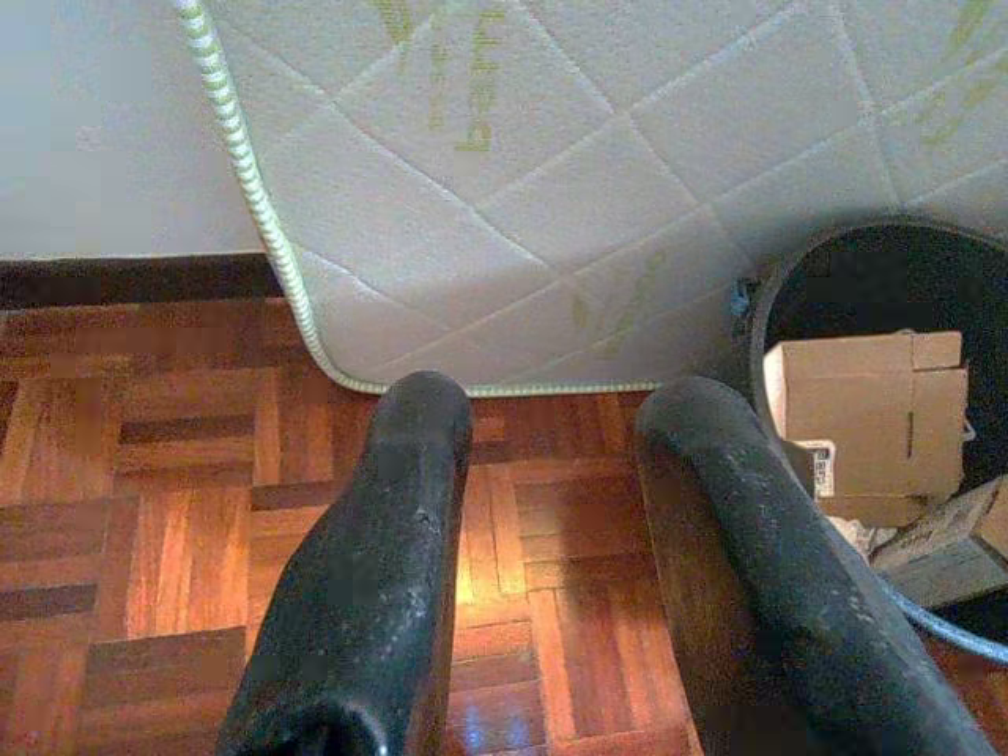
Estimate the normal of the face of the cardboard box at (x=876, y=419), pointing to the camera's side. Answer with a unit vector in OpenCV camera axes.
(-0.21, 0.33, -0.92)
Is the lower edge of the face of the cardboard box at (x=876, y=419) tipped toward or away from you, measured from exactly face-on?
away
